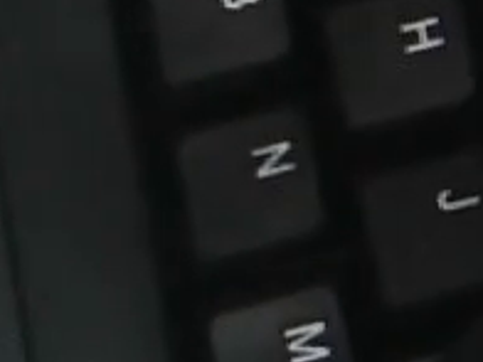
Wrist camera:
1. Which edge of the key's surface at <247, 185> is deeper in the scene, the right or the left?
the left edge
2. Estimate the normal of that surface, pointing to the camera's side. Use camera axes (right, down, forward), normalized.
(-0.40, 0.03, -0.92)
